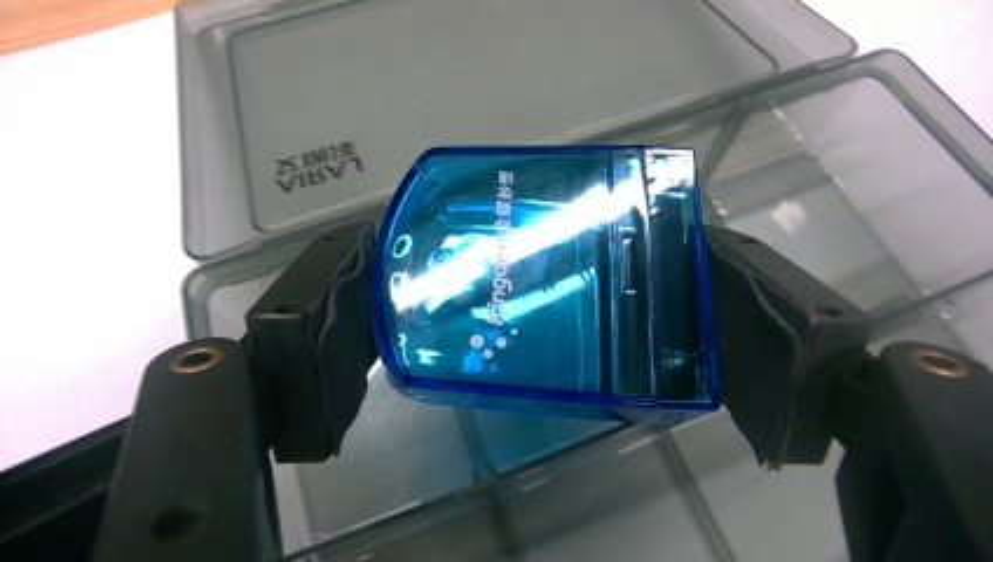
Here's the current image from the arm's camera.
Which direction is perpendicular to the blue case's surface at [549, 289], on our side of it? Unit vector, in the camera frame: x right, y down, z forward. (-0.08, -0.33, -0.94)
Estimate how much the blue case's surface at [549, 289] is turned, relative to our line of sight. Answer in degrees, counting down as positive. -19
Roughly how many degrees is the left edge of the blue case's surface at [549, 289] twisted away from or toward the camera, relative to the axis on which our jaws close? 5 deg away.
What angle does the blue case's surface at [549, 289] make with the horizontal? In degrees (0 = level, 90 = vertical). 7 deg.
